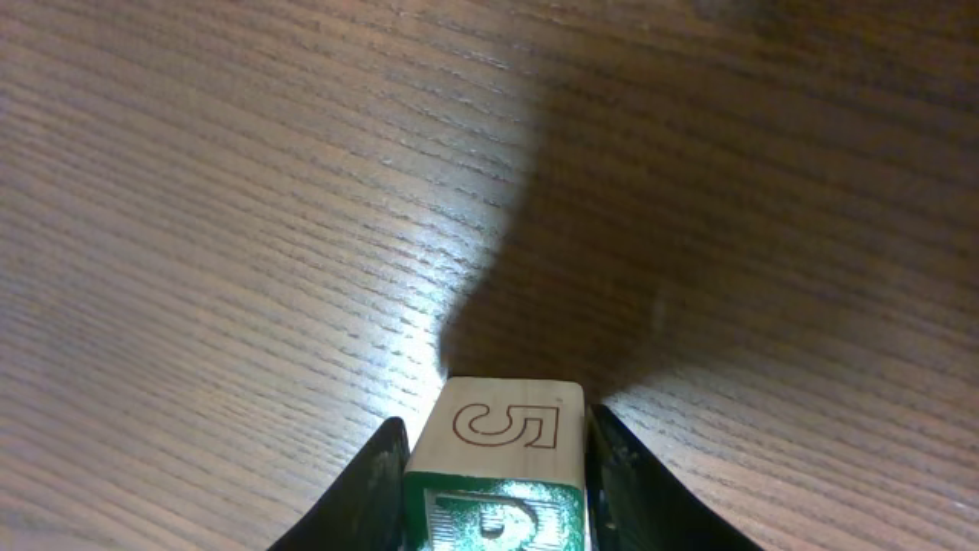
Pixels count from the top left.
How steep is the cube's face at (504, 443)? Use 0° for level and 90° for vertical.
88°
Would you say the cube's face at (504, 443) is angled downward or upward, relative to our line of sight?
upward
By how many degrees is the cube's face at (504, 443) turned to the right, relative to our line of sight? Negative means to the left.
-1
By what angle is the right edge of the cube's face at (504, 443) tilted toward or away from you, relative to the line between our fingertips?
2° toward me
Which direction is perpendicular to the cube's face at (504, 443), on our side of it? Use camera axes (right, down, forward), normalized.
x=-0.03, y=-0.93, z=-0.36
